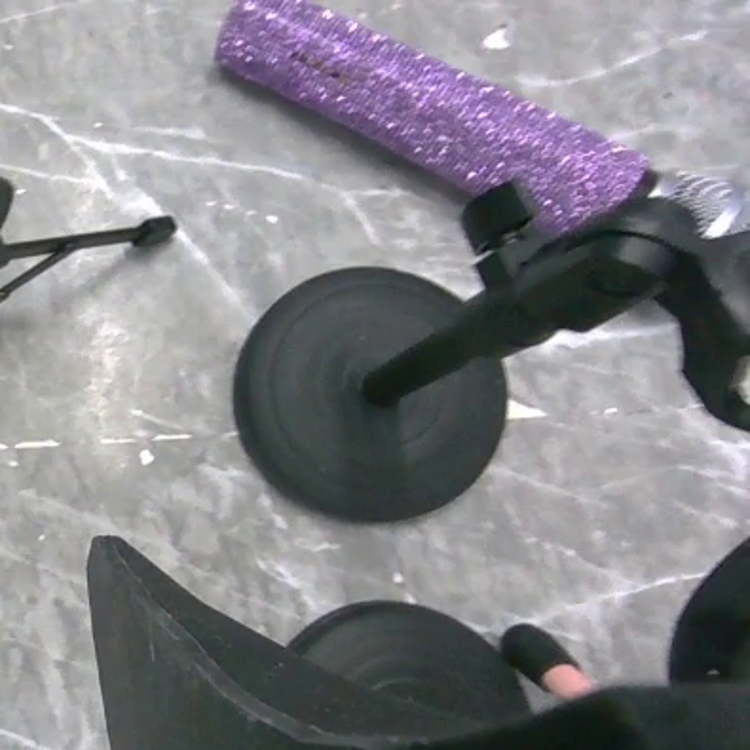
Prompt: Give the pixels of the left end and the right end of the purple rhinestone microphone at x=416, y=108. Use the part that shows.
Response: x=221, y=29 and x=640, y=198

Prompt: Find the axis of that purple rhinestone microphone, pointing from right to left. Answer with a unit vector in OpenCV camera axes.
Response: (-0.87, -0.49, -0.11)

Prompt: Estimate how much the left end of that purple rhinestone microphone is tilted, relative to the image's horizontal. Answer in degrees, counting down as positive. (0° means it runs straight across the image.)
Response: -22

